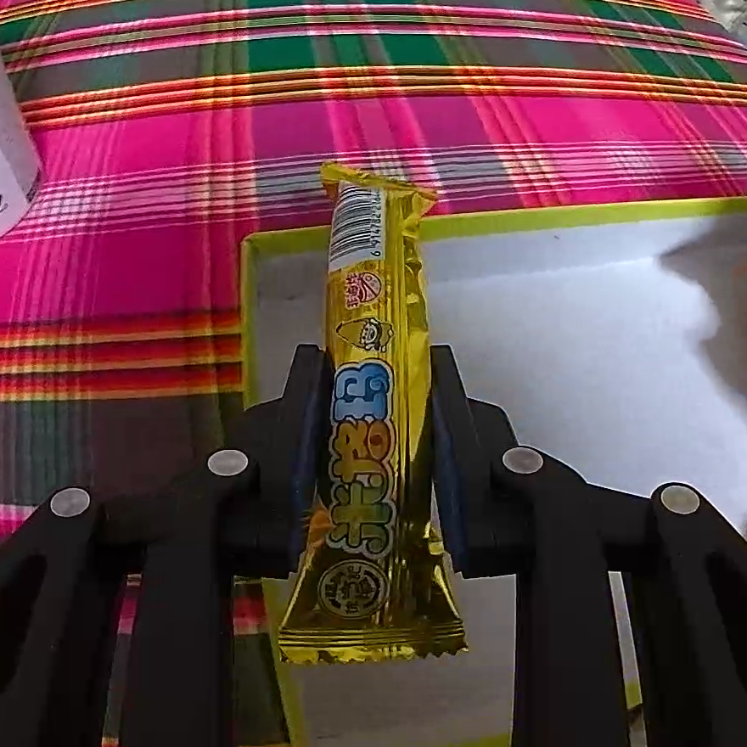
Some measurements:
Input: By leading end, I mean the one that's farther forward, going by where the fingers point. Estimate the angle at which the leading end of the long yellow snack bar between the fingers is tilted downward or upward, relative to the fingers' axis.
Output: 35 deg up.
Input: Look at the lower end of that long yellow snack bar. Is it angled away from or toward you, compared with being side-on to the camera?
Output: Toward.
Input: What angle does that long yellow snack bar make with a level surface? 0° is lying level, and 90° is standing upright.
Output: 0 deg.
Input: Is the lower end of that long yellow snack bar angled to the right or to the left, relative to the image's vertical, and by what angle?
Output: 1 deg left.
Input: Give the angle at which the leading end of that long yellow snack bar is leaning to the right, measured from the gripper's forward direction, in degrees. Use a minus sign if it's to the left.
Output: 2
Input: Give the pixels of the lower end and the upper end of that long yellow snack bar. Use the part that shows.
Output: 369,666 and 380,164
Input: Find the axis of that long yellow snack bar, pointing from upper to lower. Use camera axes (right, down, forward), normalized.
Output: [-0.02, 0.91, -0.41]
